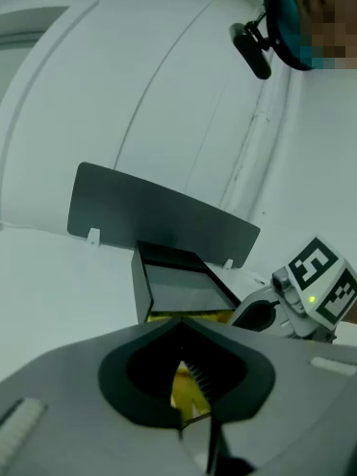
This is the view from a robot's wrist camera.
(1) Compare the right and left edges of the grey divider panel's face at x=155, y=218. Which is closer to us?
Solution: Left.
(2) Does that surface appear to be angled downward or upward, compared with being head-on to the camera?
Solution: Down.
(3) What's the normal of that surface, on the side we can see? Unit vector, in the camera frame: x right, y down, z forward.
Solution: [0.31, 0.37, -0.88]
